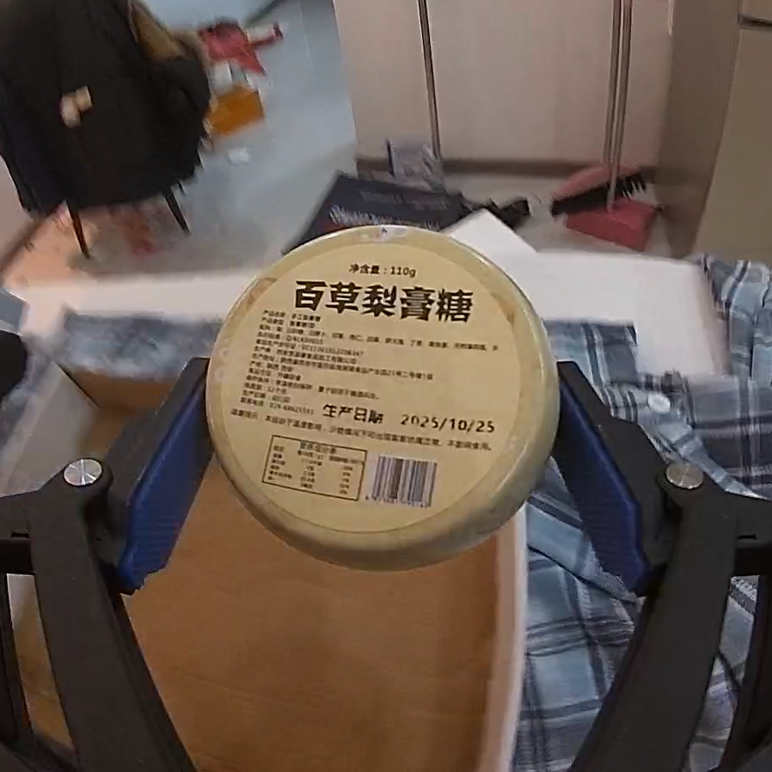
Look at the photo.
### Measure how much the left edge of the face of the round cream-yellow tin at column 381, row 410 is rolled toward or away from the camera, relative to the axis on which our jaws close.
away by 10°

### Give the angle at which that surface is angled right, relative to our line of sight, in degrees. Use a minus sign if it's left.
-10

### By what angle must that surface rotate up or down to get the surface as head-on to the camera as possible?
turn it down by 15°

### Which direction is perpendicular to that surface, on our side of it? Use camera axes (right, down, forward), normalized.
[-0.15, -0.29, -0.94]

